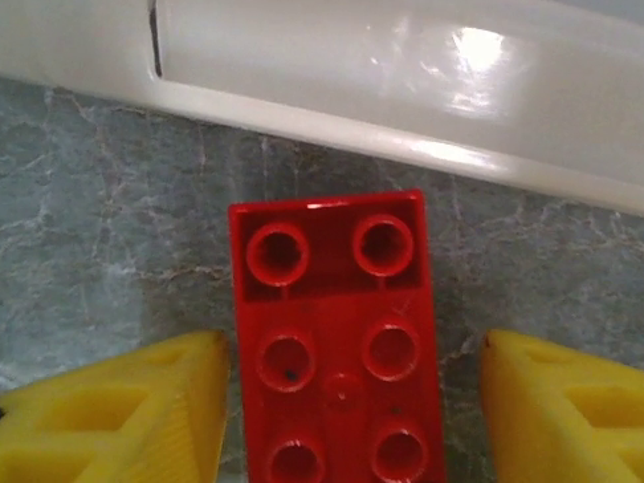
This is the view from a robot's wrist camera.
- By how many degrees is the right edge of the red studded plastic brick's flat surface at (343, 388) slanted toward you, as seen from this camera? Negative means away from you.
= -4
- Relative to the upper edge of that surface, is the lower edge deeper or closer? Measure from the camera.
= deeper
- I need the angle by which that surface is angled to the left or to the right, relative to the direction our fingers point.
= to the right by 5 deg
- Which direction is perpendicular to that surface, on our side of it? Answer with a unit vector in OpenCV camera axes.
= [0.02, 0.09, -1.00]
